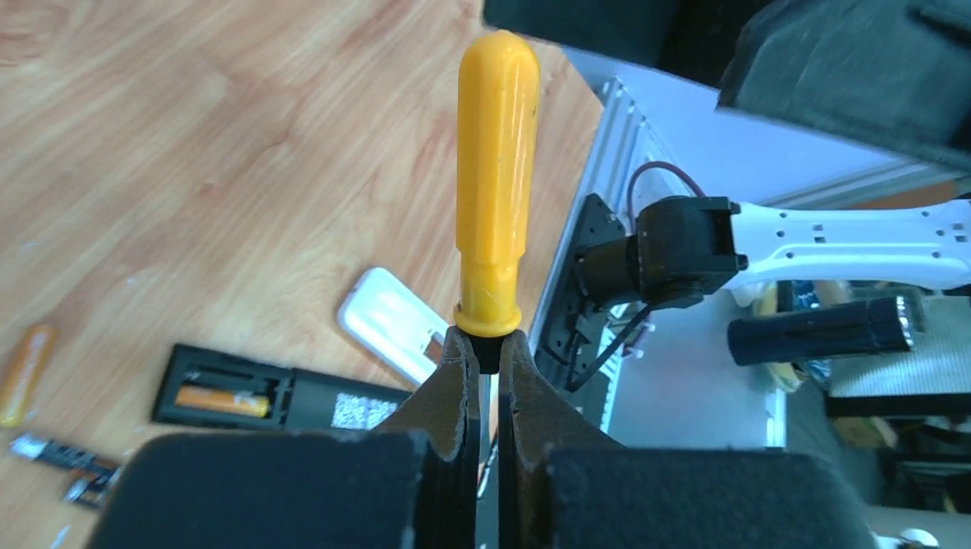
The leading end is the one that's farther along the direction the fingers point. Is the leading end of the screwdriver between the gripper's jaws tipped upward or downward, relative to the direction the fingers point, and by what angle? Upward by 66°.
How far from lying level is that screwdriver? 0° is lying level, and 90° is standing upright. 33°.
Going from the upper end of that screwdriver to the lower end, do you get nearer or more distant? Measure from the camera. More distant.
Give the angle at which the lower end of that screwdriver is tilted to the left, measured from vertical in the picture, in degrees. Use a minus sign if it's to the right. 3
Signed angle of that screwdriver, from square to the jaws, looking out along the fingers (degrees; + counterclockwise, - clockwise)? -2
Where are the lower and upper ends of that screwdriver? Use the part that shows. x=484, y=373 and x=501, y=31
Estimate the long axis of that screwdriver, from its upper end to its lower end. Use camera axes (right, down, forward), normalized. (-0.04, 0.89, 0.45)
